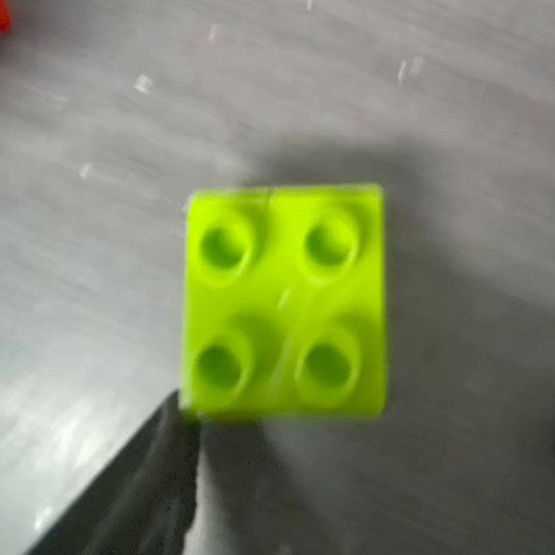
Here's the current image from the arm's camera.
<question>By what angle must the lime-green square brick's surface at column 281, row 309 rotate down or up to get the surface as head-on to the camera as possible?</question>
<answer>turn it 8° up</answer>
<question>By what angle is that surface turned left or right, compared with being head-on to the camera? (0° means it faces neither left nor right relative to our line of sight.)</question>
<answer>14° left</answer>
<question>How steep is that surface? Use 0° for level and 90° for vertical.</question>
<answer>2°</answer>
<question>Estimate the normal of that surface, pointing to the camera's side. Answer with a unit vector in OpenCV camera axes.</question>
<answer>x=-0.24, y=0.09, z=-0.97</answer>
